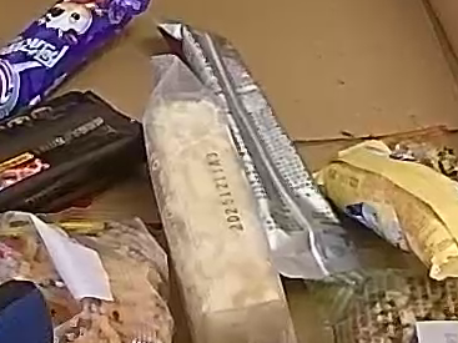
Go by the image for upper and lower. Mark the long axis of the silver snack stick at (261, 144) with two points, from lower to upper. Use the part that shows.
(333, 280) and (190, 7)

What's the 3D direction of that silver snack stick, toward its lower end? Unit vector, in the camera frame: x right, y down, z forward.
(0.31, 0.66, -0.68)

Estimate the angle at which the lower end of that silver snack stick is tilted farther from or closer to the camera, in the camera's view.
Closer by 45 deg.

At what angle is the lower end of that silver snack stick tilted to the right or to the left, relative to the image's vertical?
Right by 28 deg.

